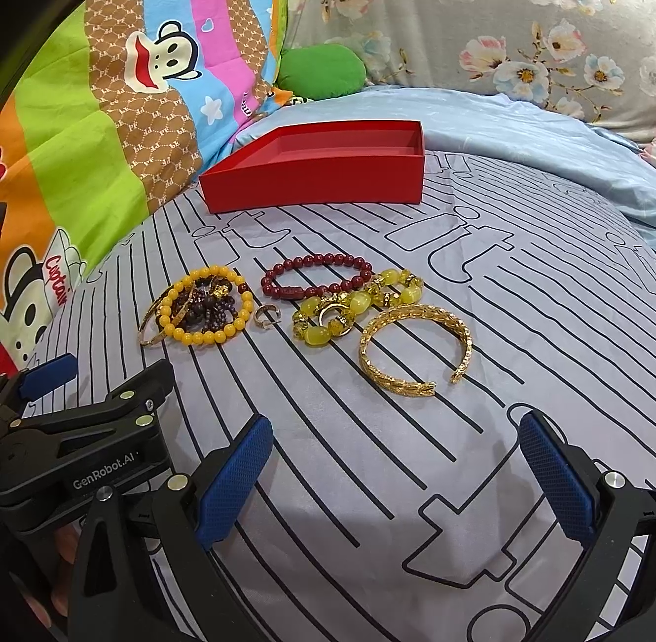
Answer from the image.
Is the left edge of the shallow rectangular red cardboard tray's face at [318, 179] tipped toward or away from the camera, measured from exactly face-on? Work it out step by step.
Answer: Normal (right, down, forward): x=-0.19, y=0.74, z=-0.64
Result: Away from the camera.
